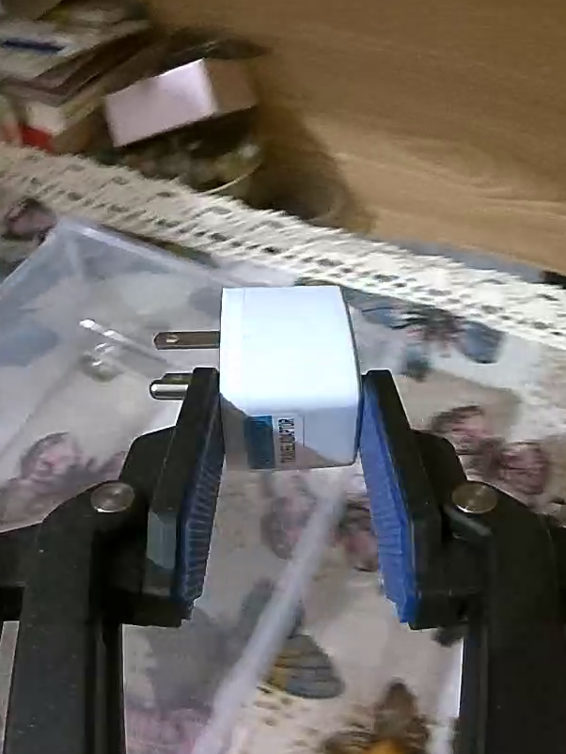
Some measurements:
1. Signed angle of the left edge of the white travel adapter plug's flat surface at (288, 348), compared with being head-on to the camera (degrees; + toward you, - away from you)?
1
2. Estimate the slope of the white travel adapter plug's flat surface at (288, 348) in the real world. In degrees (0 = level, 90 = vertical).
3°
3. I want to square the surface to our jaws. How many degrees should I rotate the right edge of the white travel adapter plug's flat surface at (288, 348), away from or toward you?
0°
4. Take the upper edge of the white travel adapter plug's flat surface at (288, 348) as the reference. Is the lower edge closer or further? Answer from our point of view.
closer
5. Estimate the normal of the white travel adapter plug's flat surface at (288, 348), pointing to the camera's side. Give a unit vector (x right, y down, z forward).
(0.00, -0.61, -0.79)
